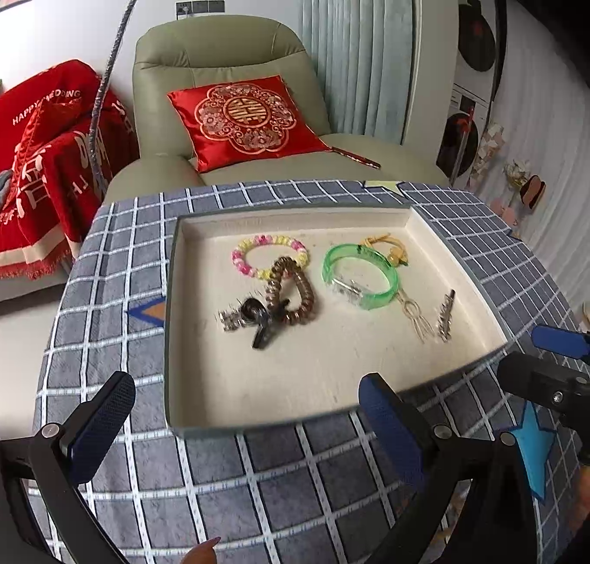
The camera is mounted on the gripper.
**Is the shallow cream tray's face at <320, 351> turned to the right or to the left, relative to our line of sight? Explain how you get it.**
Normal (right, down, forward): x=0.12, y=-0.68, z=-0.72
Result: Right.

